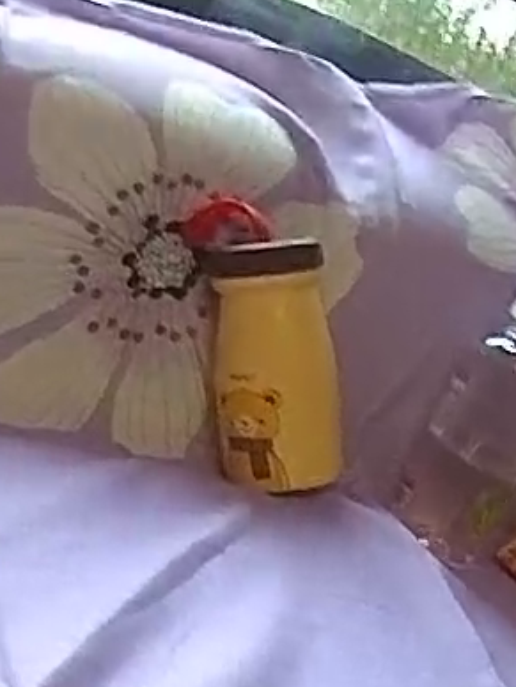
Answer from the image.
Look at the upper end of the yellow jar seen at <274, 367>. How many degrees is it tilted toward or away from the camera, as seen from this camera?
3° toward the camera.
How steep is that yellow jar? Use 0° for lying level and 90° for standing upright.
59°.
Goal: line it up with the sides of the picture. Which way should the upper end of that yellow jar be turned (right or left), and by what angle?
Turn it 2° right.
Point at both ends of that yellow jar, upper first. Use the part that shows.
<270, 240> and <278, 495>
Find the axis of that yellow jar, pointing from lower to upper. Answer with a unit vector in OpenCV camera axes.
(-0.04, -1.00, -0.03)
